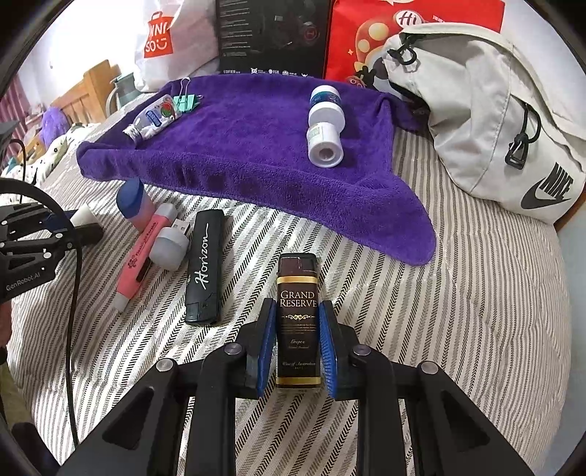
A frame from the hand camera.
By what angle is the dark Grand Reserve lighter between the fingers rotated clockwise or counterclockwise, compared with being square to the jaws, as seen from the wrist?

counterclockwise by 1°

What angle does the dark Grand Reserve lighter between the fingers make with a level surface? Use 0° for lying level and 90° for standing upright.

4°

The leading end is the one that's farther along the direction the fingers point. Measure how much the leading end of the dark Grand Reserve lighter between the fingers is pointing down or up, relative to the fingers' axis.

up by 48°

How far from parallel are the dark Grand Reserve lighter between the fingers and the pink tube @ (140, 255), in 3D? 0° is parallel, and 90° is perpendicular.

12°

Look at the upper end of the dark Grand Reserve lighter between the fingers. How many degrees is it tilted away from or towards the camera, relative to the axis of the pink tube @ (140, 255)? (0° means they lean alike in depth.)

towards by 1°

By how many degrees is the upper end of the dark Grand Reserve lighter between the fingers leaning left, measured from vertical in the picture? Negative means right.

1

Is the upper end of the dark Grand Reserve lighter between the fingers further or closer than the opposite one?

further

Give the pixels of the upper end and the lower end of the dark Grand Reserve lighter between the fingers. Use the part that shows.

(296, 253) and (298, 388)

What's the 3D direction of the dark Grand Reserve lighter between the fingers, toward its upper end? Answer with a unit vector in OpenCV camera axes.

(0.00, -0.87, 0.50)

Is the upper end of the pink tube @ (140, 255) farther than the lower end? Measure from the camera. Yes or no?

yes

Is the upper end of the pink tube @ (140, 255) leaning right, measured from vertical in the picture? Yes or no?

yes

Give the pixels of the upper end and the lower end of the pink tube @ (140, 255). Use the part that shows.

(168, 201) and (119, 311)

